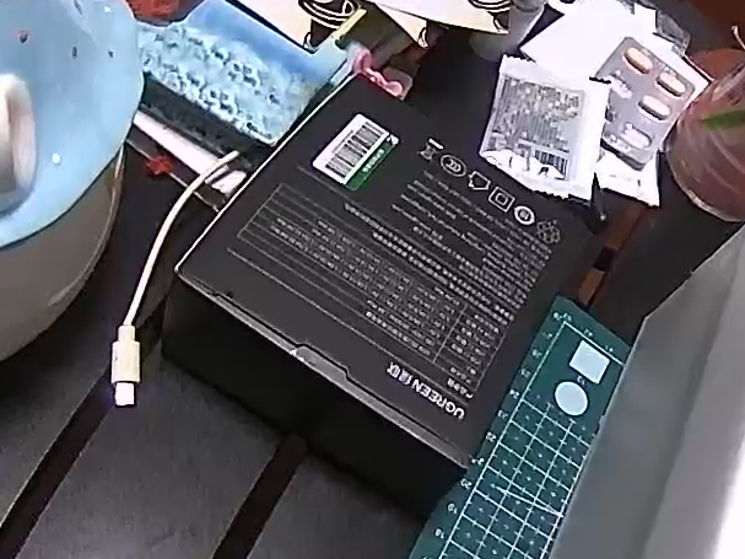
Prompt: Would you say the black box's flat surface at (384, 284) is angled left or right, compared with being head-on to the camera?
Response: right

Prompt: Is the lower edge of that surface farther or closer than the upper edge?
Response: closer

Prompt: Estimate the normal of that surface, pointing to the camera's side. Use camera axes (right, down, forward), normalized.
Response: x=0.28, y=-0.53, z=-0.80

